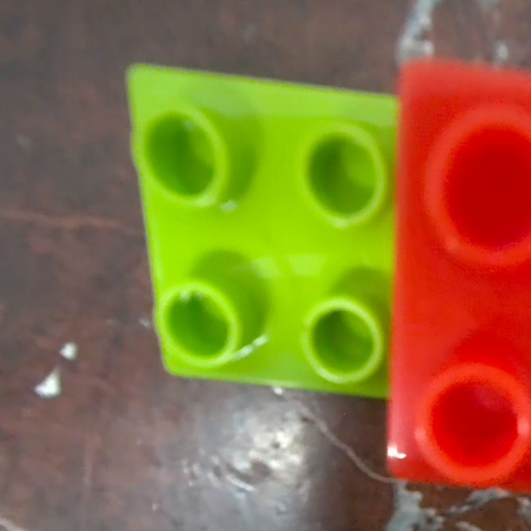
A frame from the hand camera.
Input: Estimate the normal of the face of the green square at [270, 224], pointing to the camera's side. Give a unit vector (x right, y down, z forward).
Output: [-0.44, 0.13, -0.89]
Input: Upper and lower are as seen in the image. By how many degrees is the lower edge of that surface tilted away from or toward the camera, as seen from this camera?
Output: 5 degrees away from the camera
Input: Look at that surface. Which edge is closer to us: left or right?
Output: the right edge
